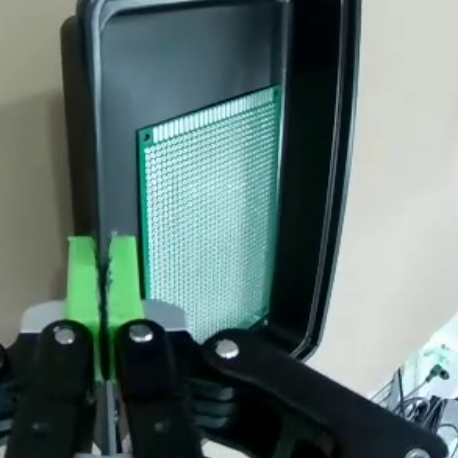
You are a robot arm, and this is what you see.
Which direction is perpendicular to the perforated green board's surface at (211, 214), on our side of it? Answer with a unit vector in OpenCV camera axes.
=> x=0.69, y=0.38, z=-0.62
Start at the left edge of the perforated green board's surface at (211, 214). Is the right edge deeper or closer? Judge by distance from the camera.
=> Deeper
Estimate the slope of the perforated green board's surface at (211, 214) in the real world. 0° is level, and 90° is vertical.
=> 5°
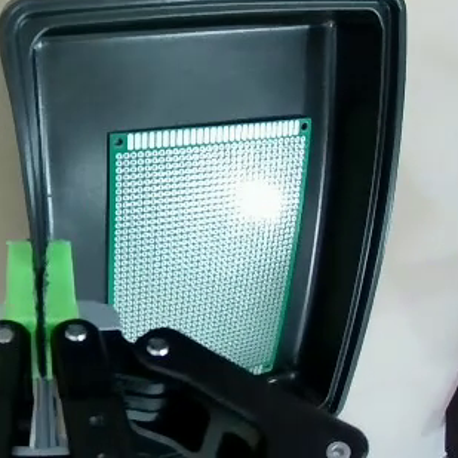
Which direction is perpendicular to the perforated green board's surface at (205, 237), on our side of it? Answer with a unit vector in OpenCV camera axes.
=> x=0.43, y=0.45, z=-0.78
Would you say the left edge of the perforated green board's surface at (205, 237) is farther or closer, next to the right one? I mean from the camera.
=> Closer
